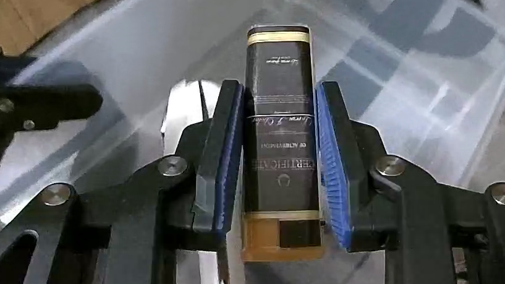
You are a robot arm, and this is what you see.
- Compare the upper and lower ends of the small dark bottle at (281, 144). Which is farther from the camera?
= Upper.
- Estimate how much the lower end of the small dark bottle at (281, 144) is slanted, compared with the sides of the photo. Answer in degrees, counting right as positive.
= 1
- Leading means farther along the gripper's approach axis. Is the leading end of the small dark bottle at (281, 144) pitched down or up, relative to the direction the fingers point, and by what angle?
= 39° up.
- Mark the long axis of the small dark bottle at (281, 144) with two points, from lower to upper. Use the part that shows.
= (282, 262) and (279, 25)
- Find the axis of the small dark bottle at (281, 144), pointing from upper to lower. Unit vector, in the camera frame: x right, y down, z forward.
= (-0.02, 0.96, -0.27)
